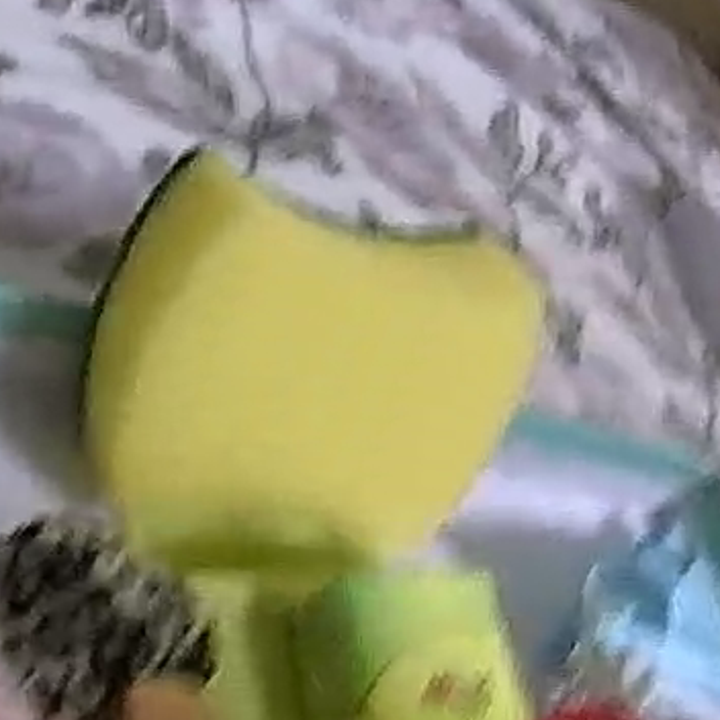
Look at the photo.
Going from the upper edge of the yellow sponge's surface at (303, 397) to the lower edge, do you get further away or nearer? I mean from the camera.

Further away

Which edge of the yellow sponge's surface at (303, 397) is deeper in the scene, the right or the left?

The right edge

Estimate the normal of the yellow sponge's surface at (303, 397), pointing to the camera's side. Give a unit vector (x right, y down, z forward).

x=0.46, y=0.48, z=-0.75

